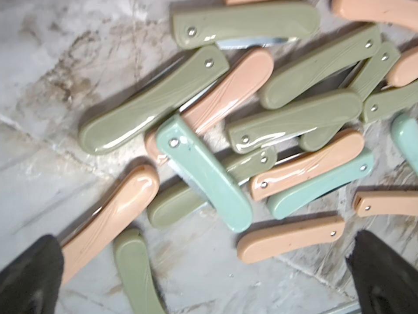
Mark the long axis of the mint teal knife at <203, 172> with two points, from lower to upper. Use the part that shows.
<249, 225> and <161, 124>
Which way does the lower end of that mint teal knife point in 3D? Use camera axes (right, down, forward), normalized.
(0.58, 0.62, 0.53)
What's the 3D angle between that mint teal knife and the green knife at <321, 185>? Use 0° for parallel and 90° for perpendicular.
68°
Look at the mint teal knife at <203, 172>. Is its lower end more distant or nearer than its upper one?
more distant
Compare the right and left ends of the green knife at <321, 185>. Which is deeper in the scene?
right
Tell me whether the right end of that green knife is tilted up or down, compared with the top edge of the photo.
up
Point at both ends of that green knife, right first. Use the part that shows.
<375, 158> and <269, 211>
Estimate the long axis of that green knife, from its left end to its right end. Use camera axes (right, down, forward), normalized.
(0.92, -0.36, 0.13)
